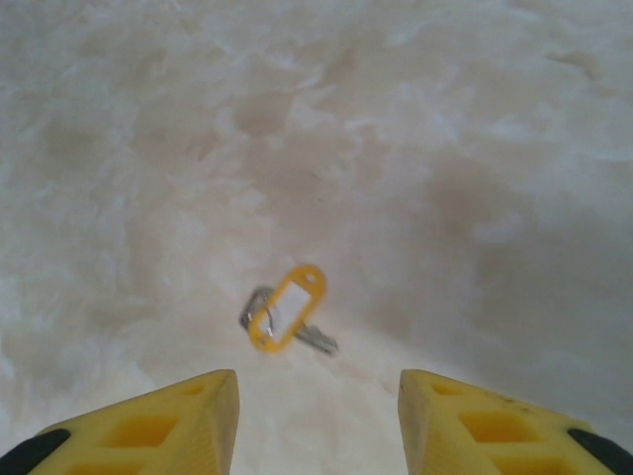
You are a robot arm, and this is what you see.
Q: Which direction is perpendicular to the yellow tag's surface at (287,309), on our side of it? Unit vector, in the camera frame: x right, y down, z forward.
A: (-0.22, -0.34, -0.91)
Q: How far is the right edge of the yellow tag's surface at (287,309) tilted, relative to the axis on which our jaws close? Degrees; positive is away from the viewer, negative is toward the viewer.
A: -13
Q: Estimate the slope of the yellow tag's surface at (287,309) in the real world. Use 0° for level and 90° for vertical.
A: 0°
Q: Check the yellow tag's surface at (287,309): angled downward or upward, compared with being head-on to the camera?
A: up
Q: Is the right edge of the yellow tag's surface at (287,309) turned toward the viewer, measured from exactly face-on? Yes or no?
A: yes
